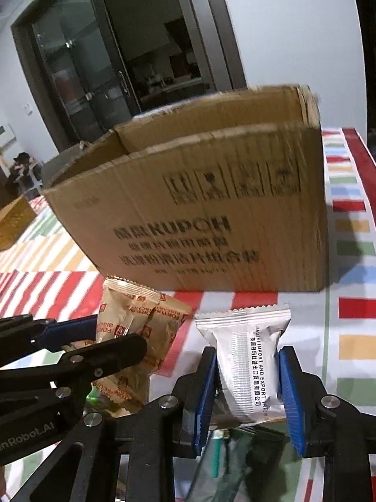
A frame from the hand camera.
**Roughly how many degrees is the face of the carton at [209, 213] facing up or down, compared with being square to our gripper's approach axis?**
Down by 41°

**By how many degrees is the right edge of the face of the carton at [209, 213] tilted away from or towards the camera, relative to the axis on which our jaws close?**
Towards by 9°

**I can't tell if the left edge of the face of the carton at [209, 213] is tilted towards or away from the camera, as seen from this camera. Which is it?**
Away

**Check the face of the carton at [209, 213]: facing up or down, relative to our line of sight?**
Down

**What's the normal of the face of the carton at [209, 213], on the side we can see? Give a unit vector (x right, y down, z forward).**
x=-0.29, y=0.74, z=-0.61

